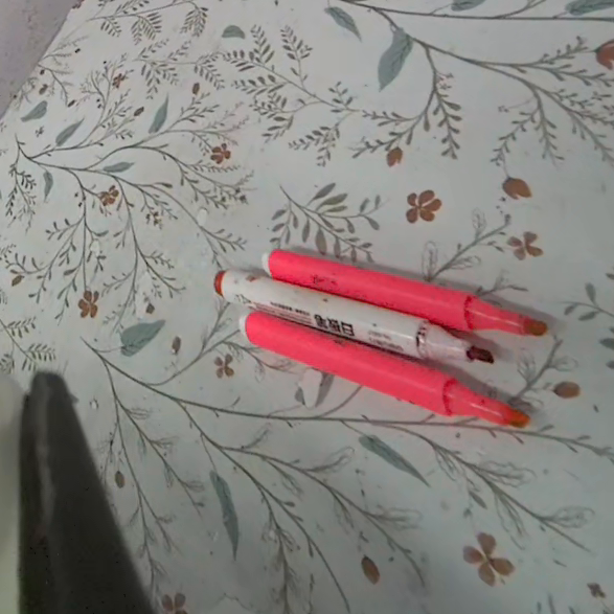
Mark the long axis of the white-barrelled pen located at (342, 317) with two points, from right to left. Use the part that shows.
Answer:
(493, 359) and (215, 281)
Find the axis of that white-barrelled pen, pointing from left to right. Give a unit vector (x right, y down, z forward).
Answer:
x=0.84, y=0.16, z=-0.51
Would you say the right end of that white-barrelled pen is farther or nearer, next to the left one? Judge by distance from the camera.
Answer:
nearer
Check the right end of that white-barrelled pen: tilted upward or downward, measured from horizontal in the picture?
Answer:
down
